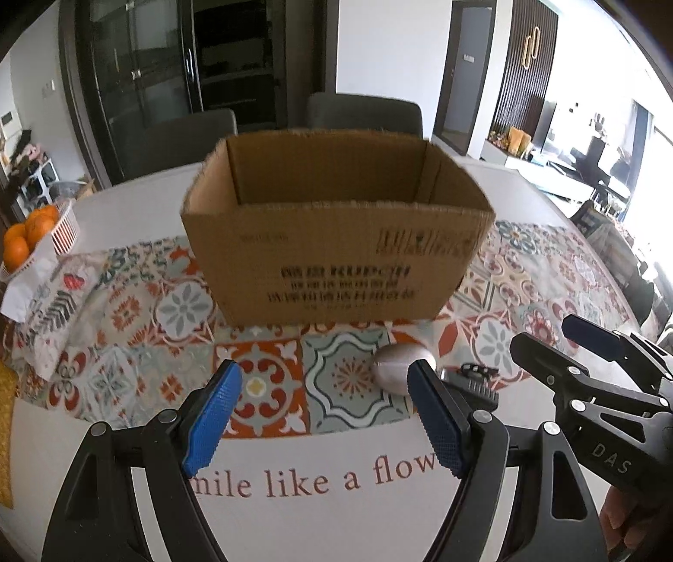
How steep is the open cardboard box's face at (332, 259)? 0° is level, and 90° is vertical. 88 degrees.
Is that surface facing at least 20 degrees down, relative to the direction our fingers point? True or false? True.
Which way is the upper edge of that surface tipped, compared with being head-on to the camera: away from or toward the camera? Toward.
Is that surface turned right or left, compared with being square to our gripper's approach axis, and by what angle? 3 degrees right.
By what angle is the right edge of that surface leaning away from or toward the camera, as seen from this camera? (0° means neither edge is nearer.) 6 degrees away.
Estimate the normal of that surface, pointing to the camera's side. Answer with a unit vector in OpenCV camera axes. (0.08, 0.79, -0.61)
